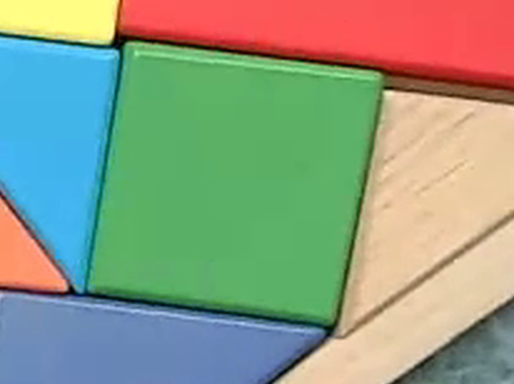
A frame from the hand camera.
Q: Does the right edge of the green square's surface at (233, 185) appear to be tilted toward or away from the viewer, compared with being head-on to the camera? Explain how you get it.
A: Normal (right, down, forward): [0.22, 0.05, -0.97]
Result: Away from the viewer
